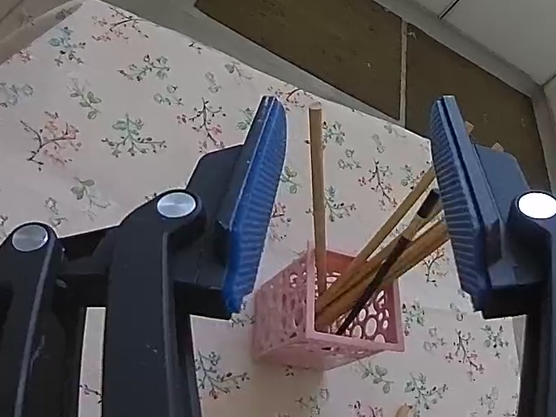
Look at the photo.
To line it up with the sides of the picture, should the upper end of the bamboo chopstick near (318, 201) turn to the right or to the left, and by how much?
Turn it right by 2 degrees.
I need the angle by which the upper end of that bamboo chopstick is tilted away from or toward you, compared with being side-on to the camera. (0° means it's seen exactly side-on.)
Toward by 37 degrees.
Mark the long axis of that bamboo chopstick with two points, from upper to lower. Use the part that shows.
(315, 104) and (322, 296)
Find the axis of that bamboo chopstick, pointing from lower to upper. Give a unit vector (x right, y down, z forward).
x=-0.06, y=-0.81, z=-0.59
